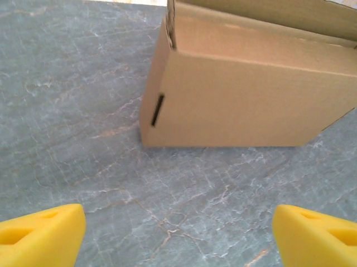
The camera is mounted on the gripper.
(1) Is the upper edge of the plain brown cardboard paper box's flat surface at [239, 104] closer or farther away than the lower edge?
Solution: Closer
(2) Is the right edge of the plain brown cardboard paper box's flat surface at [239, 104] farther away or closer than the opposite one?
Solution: Farther away
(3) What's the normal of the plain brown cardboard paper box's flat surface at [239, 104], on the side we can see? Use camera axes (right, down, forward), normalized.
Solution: x=0.14, y=0.85, z=-0.51
